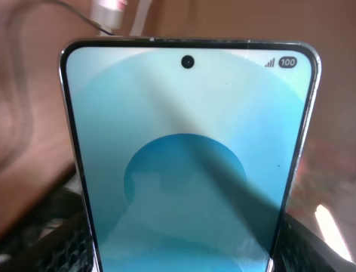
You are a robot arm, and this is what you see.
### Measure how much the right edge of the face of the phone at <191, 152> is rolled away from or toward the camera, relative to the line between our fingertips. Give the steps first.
Normal (right, down, forward): (-0.05, 0.37, -0.93)
Line between the fingertips: (1.00, 0.01, -0.02)
Result: toward by 1 degree

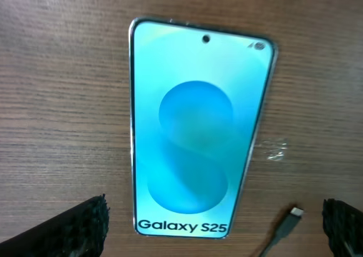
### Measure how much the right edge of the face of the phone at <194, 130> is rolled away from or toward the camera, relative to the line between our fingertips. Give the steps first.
Normal (right, down, forward): (-0.08, 0.45, -0.89)
Line between the fingertips: (0.99, 0.01, -0.16)
Result: away by 4 degrees

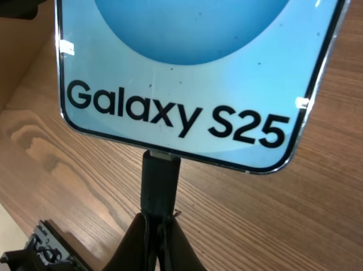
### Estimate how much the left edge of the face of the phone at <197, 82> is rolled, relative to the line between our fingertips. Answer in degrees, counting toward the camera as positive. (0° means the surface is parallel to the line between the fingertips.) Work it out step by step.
Normal (right, down, forward): (-0.16, 0.34, -0.93)
Line between the fingertips: (1.00, 0.01, 0.10)
Result: -15

